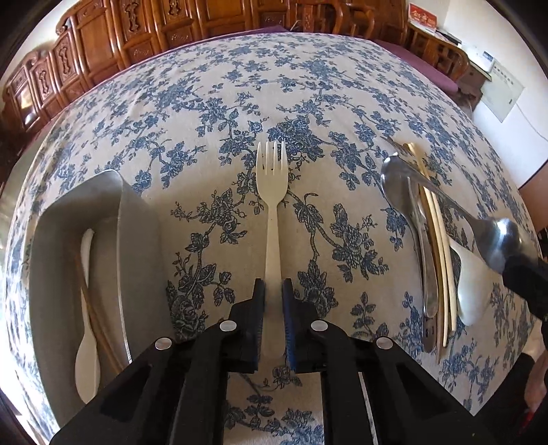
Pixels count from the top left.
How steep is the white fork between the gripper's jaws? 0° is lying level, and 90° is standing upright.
3 deg
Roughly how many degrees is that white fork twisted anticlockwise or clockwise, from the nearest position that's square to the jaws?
2 deg anticlockwise
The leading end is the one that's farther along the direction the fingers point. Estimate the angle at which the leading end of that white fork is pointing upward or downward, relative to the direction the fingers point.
49 deg upward
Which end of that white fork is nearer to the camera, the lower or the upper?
The lower end
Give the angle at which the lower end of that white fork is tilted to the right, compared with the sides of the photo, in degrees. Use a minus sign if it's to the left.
1
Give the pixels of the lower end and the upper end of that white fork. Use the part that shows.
275,358 and 270,141
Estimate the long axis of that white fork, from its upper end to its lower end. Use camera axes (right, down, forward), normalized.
[0.02, 0.88, -0.47]
